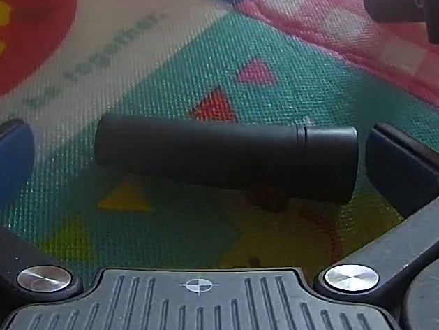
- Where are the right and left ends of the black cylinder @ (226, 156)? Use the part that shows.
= (358, 166) and (94, 138)
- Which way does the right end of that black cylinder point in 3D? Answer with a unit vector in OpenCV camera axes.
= (0.97, 0.12, -0.23)
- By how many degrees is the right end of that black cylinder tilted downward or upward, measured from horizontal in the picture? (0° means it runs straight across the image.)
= 6° downward
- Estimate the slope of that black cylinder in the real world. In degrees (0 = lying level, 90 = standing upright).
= 11°
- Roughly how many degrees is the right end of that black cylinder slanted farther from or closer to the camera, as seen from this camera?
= 13° closer to the camera
